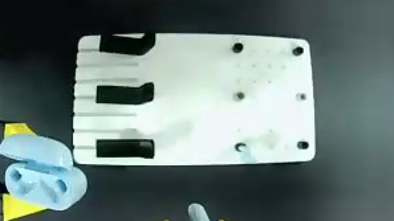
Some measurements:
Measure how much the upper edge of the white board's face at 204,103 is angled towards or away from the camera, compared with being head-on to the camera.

Away by 8°

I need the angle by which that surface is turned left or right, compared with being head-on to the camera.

Right by 5°

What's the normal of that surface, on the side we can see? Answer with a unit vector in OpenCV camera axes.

(0.07, -0.11, -0.99)

